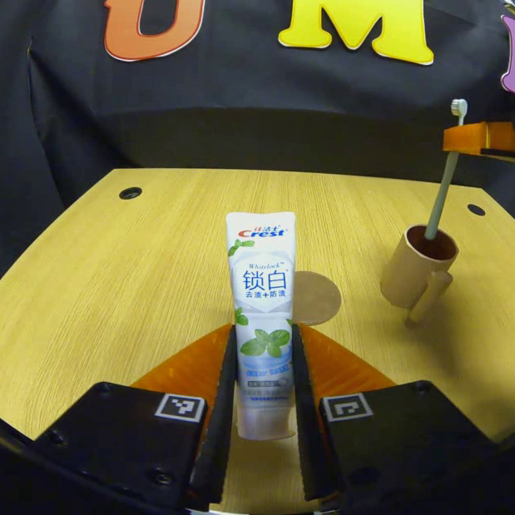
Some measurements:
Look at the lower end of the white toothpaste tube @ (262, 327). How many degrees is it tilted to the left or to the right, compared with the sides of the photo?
to the right by 1°
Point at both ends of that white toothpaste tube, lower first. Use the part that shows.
(266, 439) and (261, 212)
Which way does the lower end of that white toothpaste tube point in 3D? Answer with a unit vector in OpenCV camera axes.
[0.01, 1.00, -0.05]
